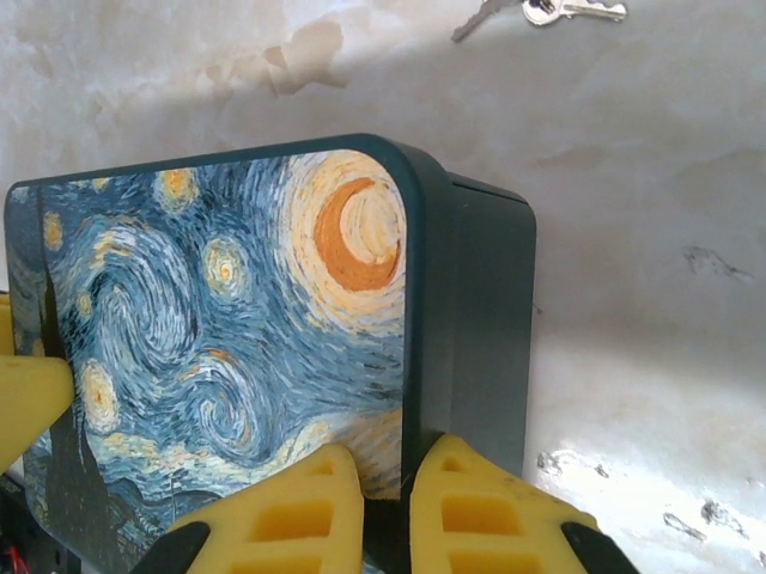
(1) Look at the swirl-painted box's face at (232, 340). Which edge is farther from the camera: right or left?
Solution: Left.
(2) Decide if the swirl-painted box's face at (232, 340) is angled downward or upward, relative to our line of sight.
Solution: Down.
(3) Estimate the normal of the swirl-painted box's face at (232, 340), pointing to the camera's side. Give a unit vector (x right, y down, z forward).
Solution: [-0.54, 0.08, -0.84]
